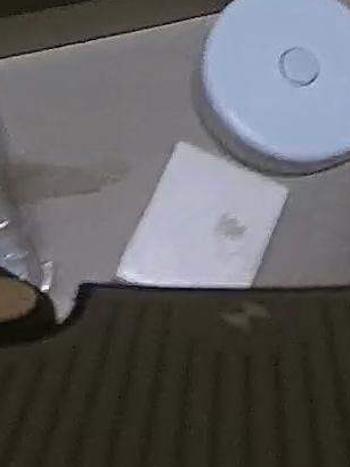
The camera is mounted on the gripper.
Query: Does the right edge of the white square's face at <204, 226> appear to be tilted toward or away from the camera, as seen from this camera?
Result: Away.
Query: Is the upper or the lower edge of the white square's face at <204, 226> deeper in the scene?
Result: Upper.
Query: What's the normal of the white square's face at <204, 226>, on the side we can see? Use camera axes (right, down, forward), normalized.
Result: [0.14, -0.20, -0.97]
